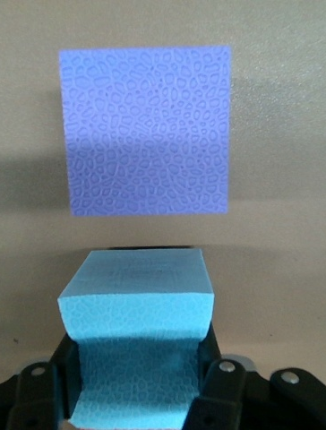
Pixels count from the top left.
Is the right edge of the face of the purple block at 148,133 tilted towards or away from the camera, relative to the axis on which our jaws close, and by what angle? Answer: 0°
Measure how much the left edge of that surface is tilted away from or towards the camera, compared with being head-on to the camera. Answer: Away by 3°
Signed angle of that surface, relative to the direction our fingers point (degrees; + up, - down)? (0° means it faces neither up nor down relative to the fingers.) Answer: -5
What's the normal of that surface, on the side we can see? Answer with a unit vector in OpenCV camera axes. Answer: x=0.00, y=0.20, z=-0.98
